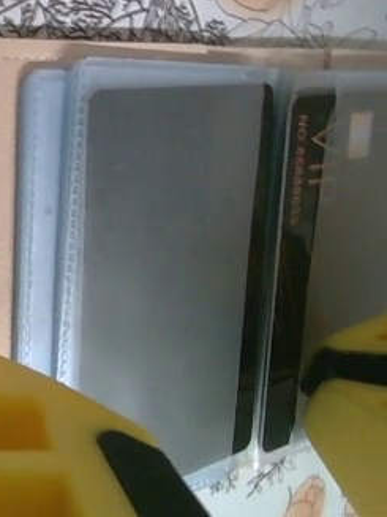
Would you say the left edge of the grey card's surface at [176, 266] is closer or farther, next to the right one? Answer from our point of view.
Closer.
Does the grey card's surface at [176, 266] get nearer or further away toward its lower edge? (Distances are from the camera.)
Further away.
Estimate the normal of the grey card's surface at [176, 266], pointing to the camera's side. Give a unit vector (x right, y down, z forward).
[0.74, 0.27, -0.62]
